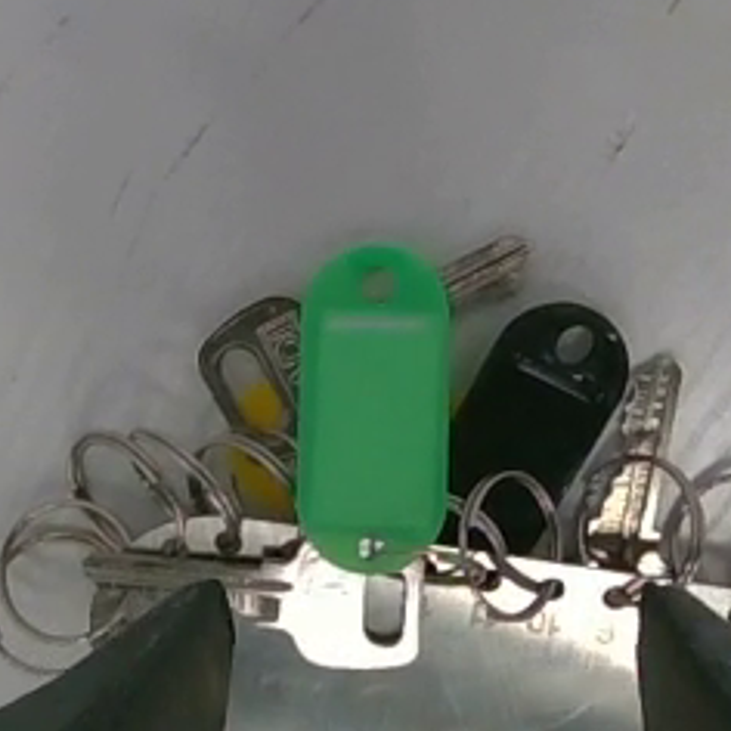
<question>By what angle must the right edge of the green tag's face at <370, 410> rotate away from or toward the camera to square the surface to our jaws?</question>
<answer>turn it toward the camera by 3 deg</answer>
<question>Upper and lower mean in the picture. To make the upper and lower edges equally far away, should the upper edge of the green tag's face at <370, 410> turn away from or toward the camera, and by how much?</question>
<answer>turn it toward the camera by 4 deg</answer>
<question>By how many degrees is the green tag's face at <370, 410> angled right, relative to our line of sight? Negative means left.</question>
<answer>0</answer>
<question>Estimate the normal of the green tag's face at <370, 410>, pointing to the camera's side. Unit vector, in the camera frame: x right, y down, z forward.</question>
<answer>[-0.01, -0.11, -0.99]</answer>
